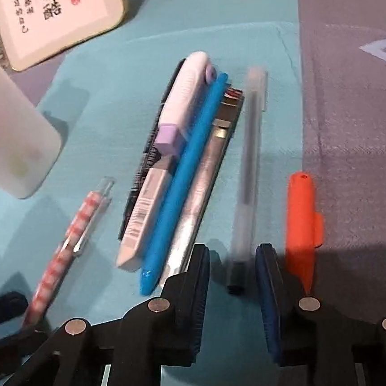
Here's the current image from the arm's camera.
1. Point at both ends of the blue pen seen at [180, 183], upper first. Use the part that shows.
[224, 73] and [142, 295]
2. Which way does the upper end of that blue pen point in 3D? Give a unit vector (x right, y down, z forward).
x=0.31, y=-0.90, z=0.30
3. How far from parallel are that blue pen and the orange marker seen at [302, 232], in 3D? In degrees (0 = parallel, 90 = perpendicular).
11°
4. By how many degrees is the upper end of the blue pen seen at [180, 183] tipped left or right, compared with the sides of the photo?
20° right
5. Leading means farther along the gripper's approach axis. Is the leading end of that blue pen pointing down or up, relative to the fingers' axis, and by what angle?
52° up
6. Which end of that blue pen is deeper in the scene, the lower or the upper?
The upper end
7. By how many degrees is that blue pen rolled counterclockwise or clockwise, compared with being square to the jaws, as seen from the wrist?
19° clockwise
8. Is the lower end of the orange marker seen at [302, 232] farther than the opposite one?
No
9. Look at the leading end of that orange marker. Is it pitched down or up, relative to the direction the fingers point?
Up
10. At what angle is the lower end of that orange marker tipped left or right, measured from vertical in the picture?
0°
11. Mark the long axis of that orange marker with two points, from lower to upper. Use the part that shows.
[300, 293] and [301, 172]
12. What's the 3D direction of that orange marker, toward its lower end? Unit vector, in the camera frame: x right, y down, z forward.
x=-0.14, y=0.92, z=-0.37
